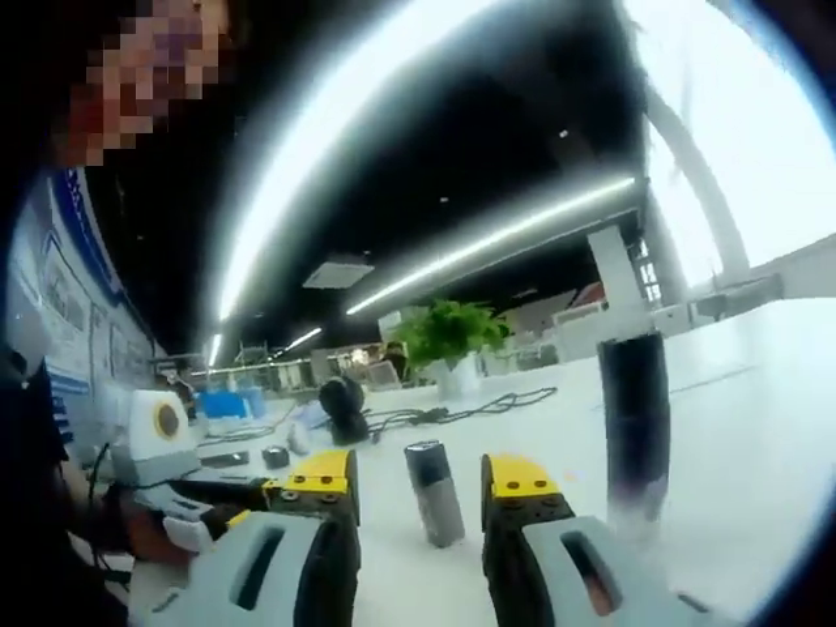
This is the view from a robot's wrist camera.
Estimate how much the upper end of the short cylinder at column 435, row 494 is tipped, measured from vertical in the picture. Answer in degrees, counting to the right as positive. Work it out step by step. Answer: Ends: upper column 422, row 441; lower column 450, row 546
Result: -15
